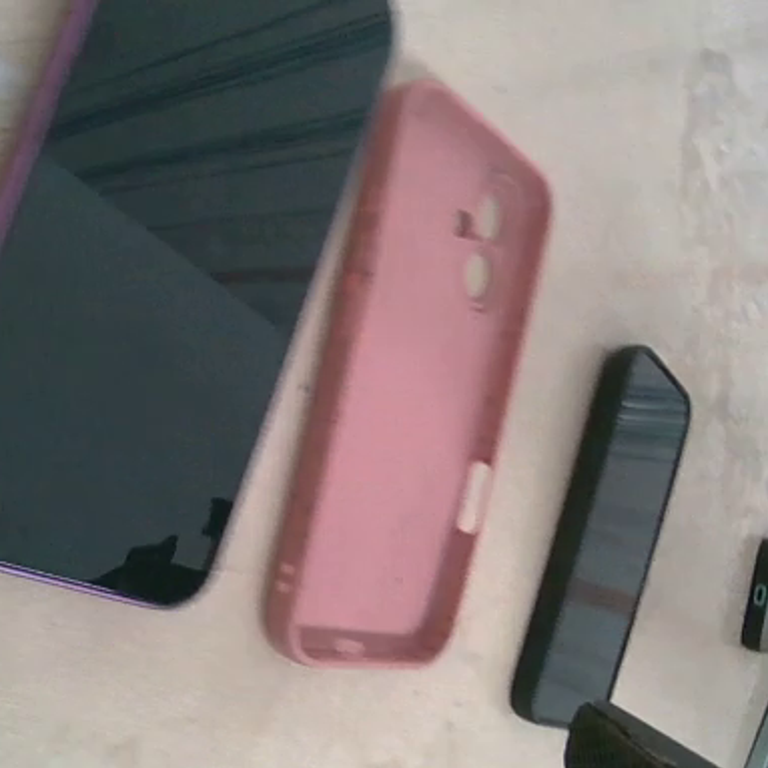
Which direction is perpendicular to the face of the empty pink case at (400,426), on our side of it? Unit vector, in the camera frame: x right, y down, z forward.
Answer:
x=0.78, y=0.07, z=-0.62
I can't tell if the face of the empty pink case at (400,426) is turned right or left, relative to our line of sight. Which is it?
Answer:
right
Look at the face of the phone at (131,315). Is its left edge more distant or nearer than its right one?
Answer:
nearer
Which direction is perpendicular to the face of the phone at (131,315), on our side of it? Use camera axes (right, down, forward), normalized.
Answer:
x=0.78, y=0.09, z=-0.62
